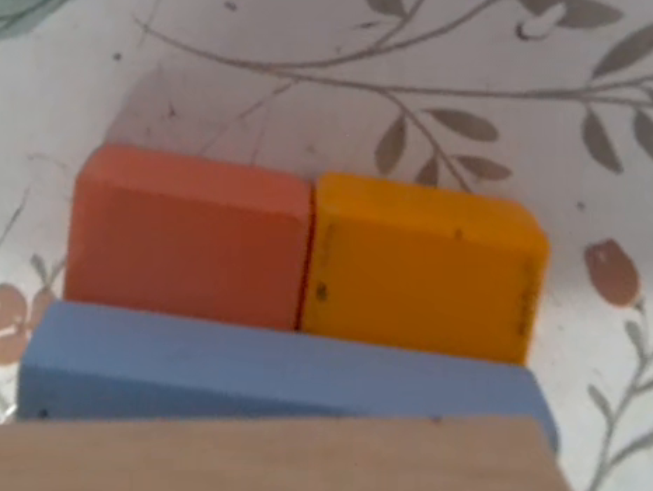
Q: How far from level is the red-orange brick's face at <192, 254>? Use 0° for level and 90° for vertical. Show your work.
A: Normal (right, down, forward): (0.04, 0.33, -0.94)
Up: (0.01, 0.38, -0.93)
Result: 3 deg
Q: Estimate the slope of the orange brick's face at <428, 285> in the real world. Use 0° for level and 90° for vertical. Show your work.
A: Normal (right, down, forward): (0.02, 0.33, -0.95)
Up: (0.01, 0.38, -0.93)
Result: 3 deg
